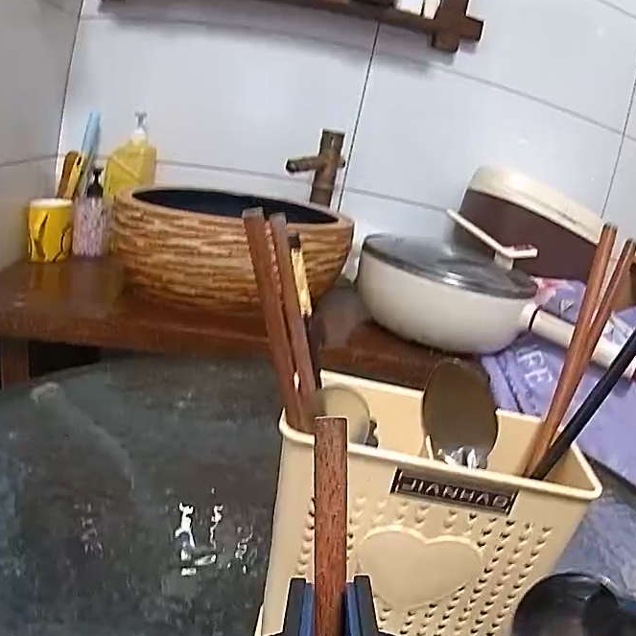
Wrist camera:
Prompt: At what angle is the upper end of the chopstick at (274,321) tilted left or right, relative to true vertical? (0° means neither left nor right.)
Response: left by 21°

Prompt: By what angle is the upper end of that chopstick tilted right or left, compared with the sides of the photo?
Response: left by 12°

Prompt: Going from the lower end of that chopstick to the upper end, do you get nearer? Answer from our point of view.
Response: yep

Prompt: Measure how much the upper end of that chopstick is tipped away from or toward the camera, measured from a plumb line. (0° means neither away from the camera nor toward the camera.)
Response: toward by 1°

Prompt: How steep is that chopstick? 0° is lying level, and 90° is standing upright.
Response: 69°

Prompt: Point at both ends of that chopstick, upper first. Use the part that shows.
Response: (251,208) and (299,433)

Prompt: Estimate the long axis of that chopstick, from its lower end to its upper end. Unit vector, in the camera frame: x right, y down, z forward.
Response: [-0.17, -0.94, -0.31]

